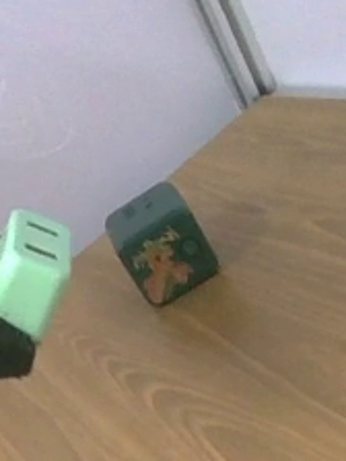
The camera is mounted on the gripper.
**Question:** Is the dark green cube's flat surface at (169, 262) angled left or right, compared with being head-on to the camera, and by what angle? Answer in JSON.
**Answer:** {"direction": "right", "degrees": 14}

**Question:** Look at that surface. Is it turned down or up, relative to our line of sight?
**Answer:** Down

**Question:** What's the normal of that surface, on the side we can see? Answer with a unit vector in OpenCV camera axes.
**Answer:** x=0.22, y=0.38, z=-0.90

